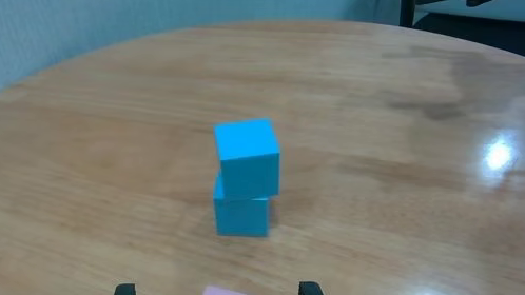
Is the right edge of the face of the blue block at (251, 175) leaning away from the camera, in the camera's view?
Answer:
Yes
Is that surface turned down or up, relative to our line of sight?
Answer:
Down
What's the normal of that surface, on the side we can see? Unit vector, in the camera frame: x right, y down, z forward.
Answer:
[0.20, 0.59, -0.78]
